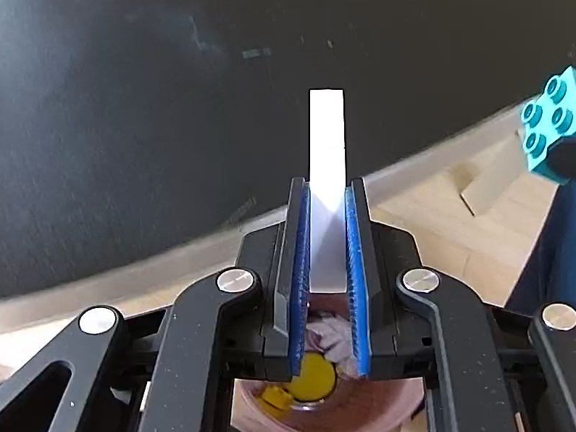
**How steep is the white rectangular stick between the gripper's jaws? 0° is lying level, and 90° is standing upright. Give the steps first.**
Ends: upper [326, 89]; lower [327, 292]
Axis, lower to upper (right, down, forward): x=0.01, y=-1.00, z=0.07
Up: x=0.11, y=-0.39, z=-0.92
Result: 19°

